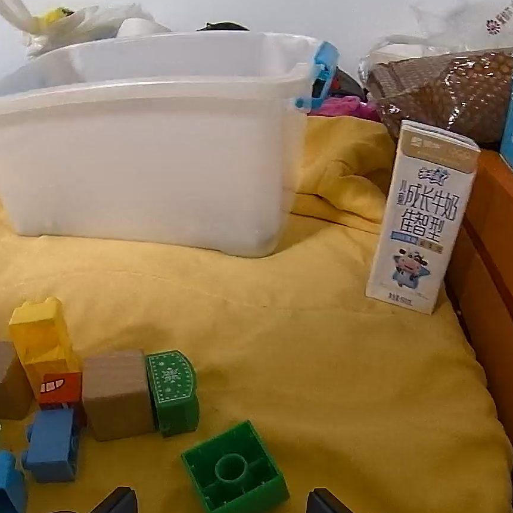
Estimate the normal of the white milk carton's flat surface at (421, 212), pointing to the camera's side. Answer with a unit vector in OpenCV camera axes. (-0.36, 0.42, -0.83)
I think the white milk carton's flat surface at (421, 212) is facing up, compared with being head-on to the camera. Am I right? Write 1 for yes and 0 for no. 0
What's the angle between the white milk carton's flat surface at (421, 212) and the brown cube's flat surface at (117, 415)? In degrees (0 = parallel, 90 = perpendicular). 36°
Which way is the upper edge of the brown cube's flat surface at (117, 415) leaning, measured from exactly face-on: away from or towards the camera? towards
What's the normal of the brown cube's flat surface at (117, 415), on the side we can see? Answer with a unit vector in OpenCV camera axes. (0.25, 0.35, -0.90)
